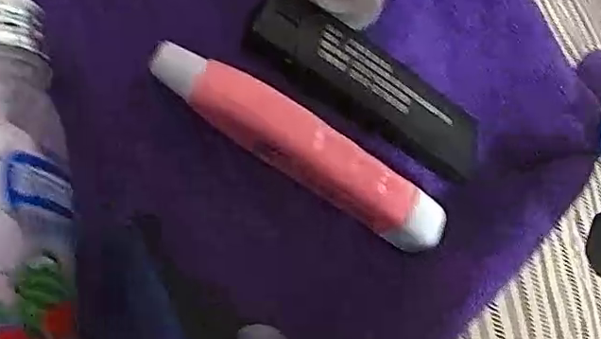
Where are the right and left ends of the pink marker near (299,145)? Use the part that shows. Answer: (438,242) and (155,52)
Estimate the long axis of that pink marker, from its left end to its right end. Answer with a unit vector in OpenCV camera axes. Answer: (0.80, 0.52, 0.29)
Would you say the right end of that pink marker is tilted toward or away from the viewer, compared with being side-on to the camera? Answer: away
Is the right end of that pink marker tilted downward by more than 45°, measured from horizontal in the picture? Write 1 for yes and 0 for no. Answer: 0
